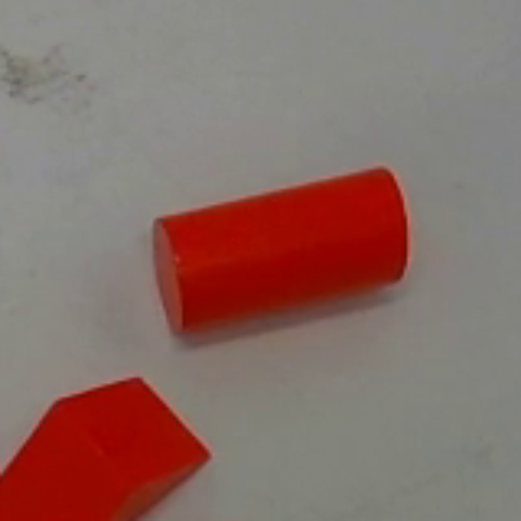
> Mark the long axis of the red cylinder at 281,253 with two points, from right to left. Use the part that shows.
408,218 and 159,286
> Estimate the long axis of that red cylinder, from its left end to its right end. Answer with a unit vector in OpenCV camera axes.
[0.94, -0.22, 0.27]
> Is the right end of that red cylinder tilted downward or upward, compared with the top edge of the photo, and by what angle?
15 degrees upward
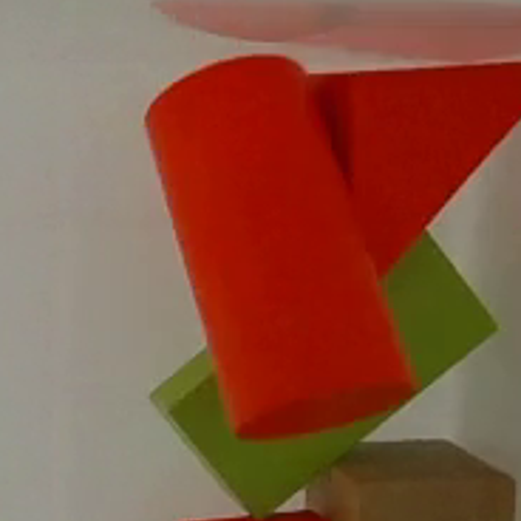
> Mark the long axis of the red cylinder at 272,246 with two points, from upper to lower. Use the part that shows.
217,62 and 326,428
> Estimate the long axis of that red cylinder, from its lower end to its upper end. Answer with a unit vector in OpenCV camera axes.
[-0.27, -0.93, 0.26]
